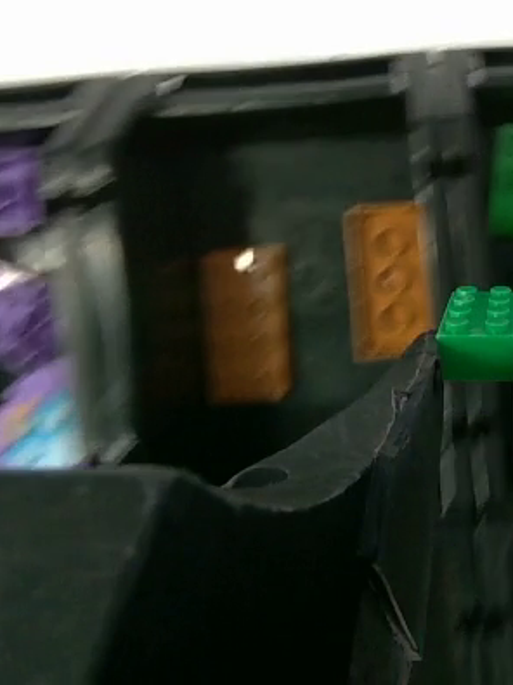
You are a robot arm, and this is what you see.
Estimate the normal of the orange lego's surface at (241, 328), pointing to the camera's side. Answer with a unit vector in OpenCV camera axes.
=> x=-0.22, y=0.08, z=-0.97
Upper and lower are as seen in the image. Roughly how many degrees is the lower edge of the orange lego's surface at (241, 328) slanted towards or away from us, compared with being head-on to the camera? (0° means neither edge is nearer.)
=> 4° away from us
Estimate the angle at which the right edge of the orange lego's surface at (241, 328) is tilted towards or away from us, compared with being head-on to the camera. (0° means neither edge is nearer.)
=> 14° towards us
